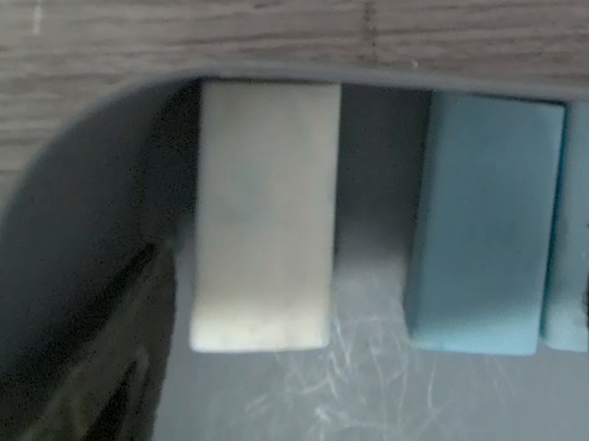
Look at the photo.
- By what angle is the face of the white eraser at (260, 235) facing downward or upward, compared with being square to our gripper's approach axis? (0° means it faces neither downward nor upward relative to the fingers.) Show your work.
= Normal (right, down, forward): x=-0.03, y=0.35, z=-0.93
Fingers: x=0.14, y=-0.77, z=0.62
Result: 30° upward.
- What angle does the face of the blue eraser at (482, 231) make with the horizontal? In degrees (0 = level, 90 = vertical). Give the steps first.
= Normal (right, down, forward): x=-0.07, y=0.37, z=-0.93
Up: x=-0.04, y=0.41, z=-0.91
Result: 3°.
